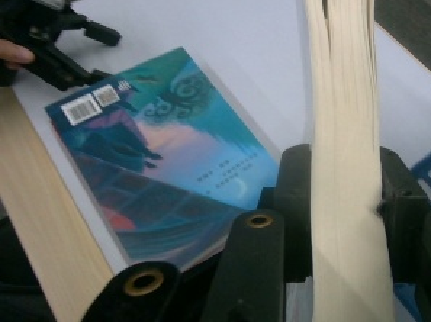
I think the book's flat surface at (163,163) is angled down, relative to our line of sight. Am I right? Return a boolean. false
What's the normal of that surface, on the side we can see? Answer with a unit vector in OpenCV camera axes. (-0.15, -0.39, -0.91)
